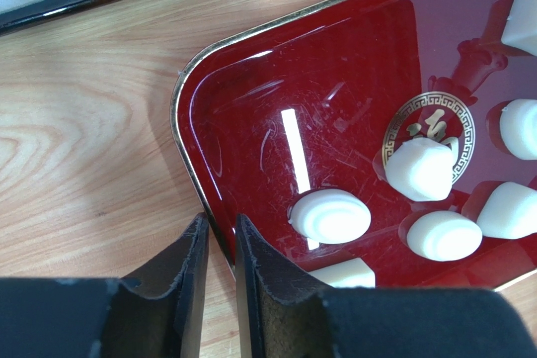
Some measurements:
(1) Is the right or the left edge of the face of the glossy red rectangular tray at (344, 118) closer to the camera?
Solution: The left edge.
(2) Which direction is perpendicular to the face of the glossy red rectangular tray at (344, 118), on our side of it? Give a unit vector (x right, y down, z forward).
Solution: (0.30, 0.21, -0.93)
